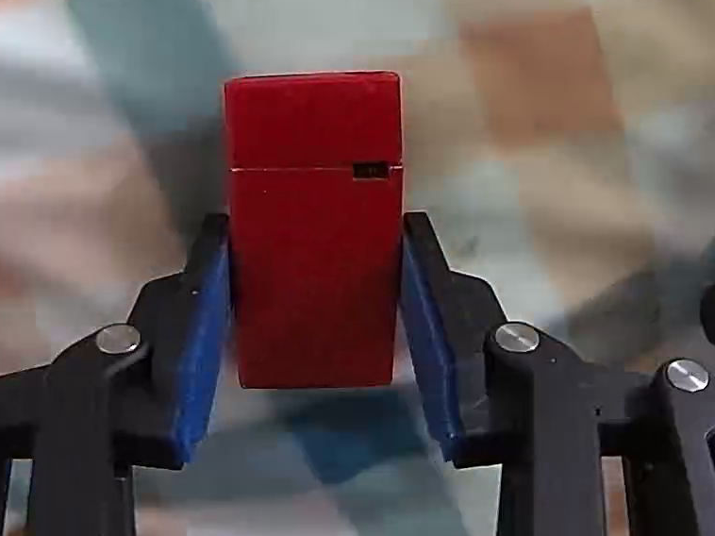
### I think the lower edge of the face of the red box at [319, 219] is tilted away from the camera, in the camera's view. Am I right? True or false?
true

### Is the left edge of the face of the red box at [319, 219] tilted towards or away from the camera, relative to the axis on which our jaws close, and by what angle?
0 deg

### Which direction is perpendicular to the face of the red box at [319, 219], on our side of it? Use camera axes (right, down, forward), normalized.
[0.09, 0.42, -0.90]

